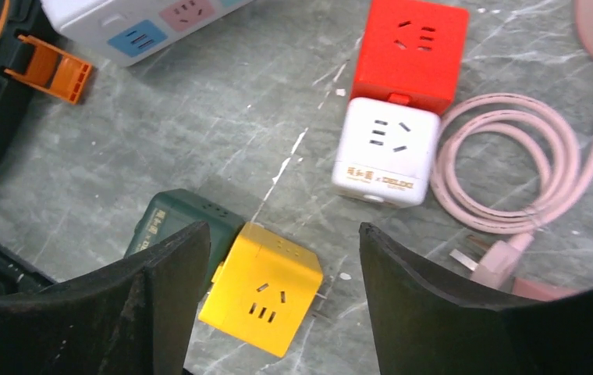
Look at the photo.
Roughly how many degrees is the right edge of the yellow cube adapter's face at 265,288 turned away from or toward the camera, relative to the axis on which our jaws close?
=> away by 3°
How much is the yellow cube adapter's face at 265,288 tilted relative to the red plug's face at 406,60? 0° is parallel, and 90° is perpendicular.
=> 8°
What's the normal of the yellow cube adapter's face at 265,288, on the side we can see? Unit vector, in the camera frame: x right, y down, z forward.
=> (0.04, 0.00, -1.00)
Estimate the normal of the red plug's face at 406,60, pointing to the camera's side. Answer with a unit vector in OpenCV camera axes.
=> (-0.06, -0.08, -0.99)
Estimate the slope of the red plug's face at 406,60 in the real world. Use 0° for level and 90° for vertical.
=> 5°
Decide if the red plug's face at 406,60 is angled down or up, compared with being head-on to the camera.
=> up
